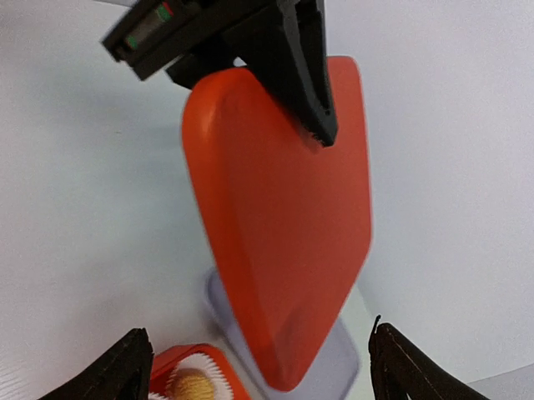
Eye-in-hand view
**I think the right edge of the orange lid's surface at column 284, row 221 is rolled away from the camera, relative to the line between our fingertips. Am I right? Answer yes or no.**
Yes

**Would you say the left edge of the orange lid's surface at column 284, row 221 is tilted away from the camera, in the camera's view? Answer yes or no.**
No

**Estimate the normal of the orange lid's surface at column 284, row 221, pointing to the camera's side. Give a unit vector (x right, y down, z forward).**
x=0.83, y=0.06, z=-0.56

